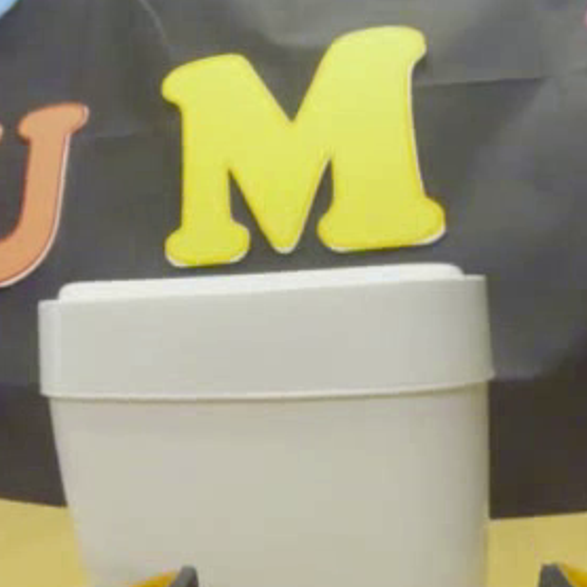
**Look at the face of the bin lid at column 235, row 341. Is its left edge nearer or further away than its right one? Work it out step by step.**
Normal (right, down, forward): [-0.22, 0.01, -0.98]
Result: Further away

